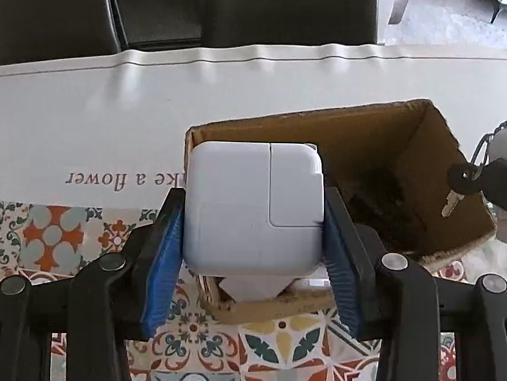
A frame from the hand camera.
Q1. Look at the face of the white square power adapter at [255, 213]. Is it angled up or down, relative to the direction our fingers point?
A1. Up.

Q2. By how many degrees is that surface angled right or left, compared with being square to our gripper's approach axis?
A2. 1 deg left.

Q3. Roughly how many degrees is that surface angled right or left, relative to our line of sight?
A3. 0 deg.

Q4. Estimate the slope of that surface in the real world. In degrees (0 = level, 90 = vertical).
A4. 17 deg.

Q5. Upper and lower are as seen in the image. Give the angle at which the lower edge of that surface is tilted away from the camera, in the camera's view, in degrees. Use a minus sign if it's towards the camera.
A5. -7

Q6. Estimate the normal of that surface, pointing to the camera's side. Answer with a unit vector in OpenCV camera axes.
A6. (0.00, -0.18, -0.98)

